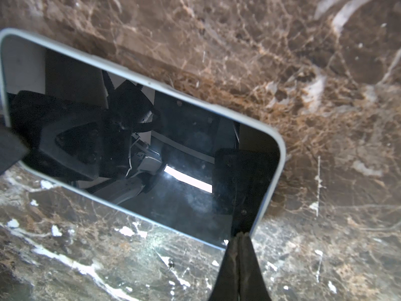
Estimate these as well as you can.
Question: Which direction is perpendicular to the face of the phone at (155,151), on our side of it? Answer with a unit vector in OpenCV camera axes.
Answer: (-0.30, 0.32, -0.90)

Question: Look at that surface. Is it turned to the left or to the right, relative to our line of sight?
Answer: left

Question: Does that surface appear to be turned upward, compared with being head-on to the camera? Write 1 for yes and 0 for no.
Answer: 0

